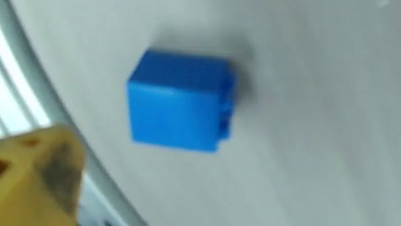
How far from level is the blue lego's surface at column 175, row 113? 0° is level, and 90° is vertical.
7 degrees.
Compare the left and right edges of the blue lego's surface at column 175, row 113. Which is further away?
Left.
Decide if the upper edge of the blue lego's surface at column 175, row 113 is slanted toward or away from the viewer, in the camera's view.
Toward.
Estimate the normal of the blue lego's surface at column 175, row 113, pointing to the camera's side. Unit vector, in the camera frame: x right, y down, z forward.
[-0.24, 0.50, -0.83]
